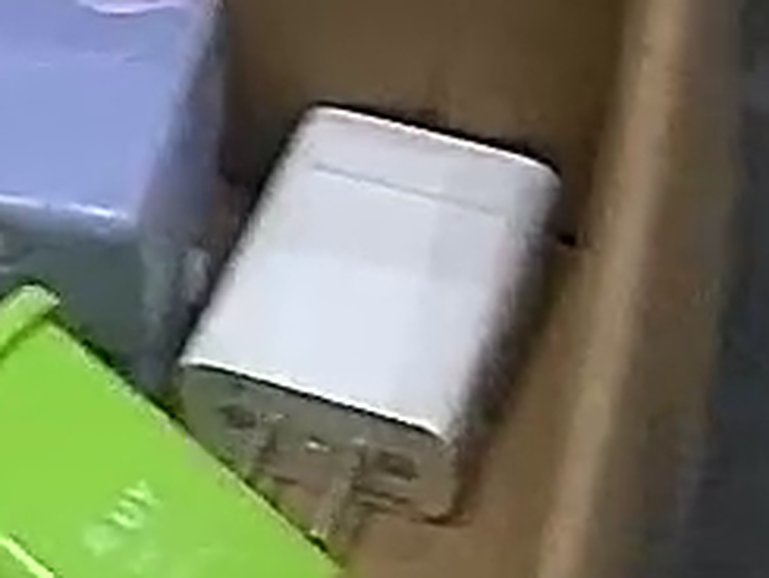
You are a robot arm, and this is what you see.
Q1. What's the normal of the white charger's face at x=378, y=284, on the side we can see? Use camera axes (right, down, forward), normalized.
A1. [0.08, -0.55, -0.83]

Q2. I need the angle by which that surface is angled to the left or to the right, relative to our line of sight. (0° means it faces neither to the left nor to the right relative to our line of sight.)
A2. 5° right.

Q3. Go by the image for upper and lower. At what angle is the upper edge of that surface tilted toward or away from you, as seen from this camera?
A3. 34° away.

